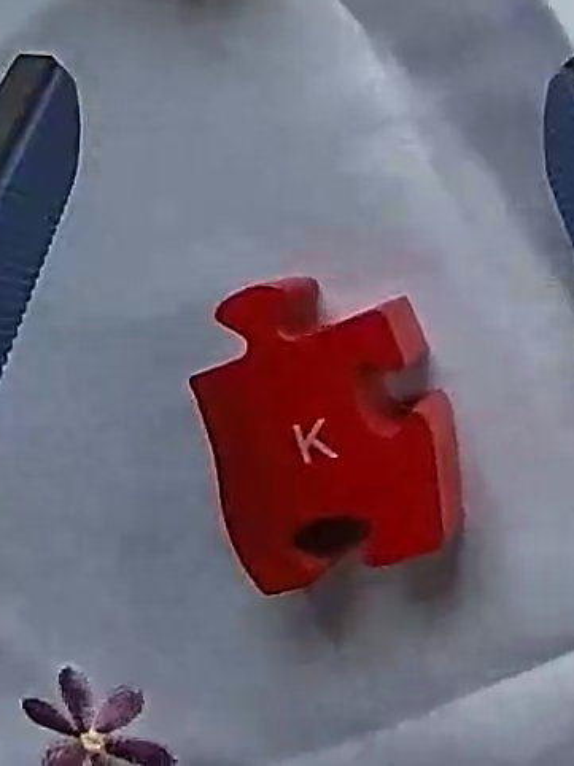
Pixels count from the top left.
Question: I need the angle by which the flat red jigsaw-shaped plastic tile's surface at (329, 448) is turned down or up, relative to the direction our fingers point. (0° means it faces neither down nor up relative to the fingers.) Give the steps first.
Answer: Normal (right, down, forward): [-0.33, 0.17, -0.93]
Fingers: [0.02, -0.75, 0.66]
Result: 38° up

